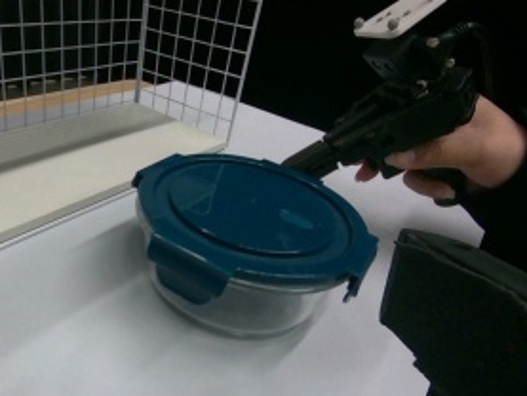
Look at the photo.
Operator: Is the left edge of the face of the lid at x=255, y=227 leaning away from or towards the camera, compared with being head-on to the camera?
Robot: Towards the camera.
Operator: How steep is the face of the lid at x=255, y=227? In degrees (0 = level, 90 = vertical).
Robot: 0 degrees.
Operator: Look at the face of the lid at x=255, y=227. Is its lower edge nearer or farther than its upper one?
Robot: Nearer.
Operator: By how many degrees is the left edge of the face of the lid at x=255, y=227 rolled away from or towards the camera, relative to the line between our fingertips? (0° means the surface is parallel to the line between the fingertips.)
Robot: Towards the camera by 6 degrees.
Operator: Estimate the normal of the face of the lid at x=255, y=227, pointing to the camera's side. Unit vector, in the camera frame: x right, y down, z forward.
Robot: [0.26, -0.85, -0.46]
